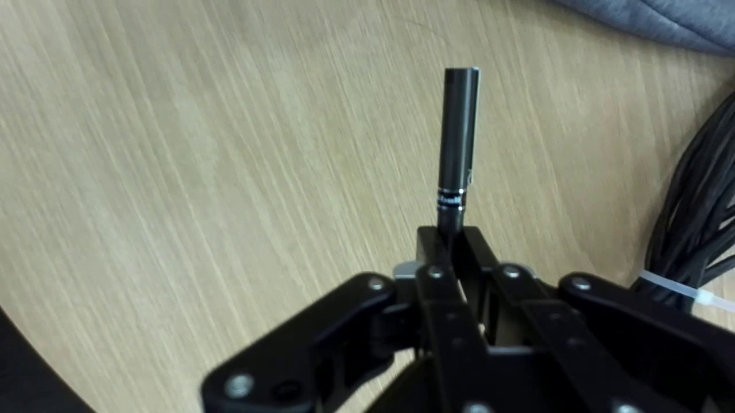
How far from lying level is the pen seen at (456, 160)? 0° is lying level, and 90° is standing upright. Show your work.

Ends: upper (464, 67); lower (447, 248)
Axis, lower to upper (right, down, forward): x=0.03, y=-0.96, z=-0.27
Up: x=-0.03, y=0.24, z=-0.97
Result: 2 degrees.

